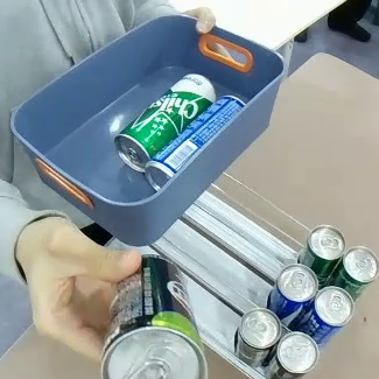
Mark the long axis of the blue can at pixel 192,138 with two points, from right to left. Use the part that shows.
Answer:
238,97 and 147,181
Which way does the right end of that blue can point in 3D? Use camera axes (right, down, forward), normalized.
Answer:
x=0.62, y=-0.64, z=0.45
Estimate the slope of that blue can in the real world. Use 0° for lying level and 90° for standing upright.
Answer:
0 degrees
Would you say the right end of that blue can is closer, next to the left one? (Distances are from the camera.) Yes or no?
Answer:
No
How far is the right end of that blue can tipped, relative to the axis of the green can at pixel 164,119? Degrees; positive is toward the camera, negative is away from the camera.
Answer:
0
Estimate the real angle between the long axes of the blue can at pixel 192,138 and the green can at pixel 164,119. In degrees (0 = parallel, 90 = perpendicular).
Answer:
2 degrees
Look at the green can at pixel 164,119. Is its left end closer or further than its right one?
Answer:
Closer
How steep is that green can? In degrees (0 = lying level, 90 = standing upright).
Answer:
0 degrees
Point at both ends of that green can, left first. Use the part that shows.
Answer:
122,160 and 208,79
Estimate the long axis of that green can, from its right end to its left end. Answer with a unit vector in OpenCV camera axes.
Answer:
x=-0.59, y=0.67, z=-0.46
